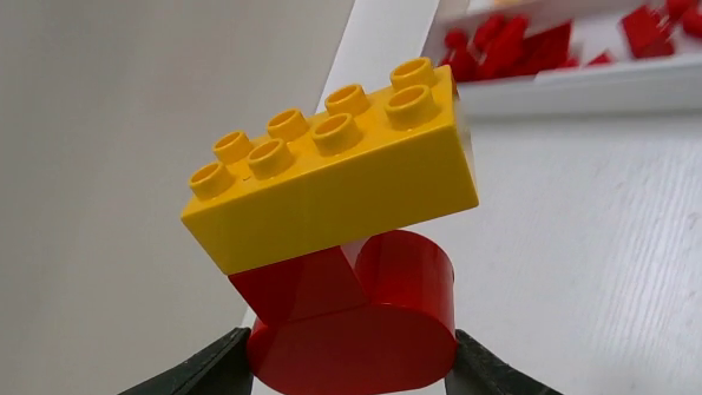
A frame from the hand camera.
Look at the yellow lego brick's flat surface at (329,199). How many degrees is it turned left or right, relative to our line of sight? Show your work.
Normal (right, down, forward): (-0.14, 0.46, -0.87)
Result: 12 degrees left
